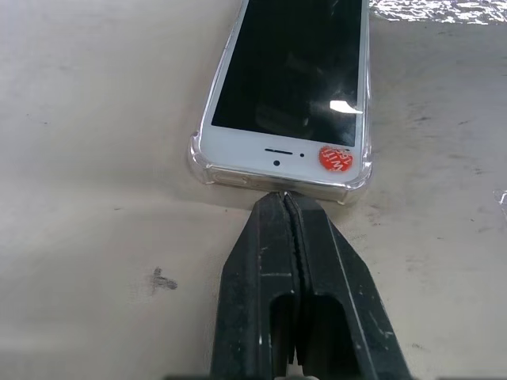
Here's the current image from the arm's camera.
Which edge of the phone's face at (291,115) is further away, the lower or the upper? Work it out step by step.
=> Normal (right, down, forward): (0.01, -0.41, -0.91)
Result: The upper edge
